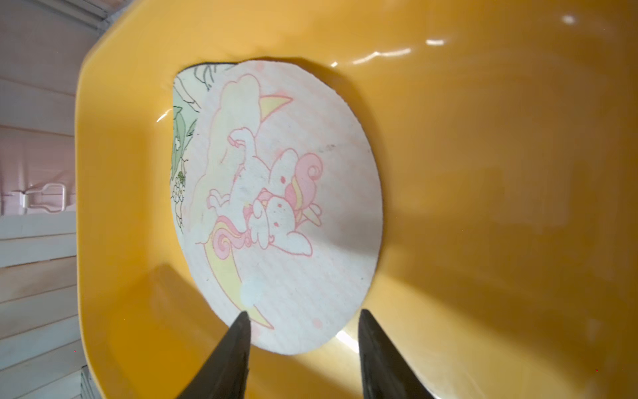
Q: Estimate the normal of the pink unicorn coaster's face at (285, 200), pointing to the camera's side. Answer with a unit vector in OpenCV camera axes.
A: [-0.48, 0.08, -0.87]
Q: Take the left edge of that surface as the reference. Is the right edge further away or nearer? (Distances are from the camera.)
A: Nearer.
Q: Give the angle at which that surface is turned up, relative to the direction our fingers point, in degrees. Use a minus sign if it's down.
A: 21
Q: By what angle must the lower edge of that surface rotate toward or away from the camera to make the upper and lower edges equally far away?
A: Turn it 6° toward the camera.
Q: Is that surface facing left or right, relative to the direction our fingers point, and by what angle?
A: 33° left.
